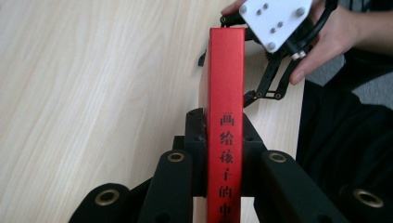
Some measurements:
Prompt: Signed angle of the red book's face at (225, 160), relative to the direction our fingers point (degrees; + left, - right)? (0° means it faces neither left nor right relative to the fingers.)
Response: -1

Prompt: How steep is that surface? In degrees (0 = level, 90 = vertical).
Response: 14 degrees

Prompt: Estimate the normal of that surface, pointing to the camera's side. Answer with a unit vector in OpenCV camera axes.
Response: x=0.03, y=0.02, z=-1.00

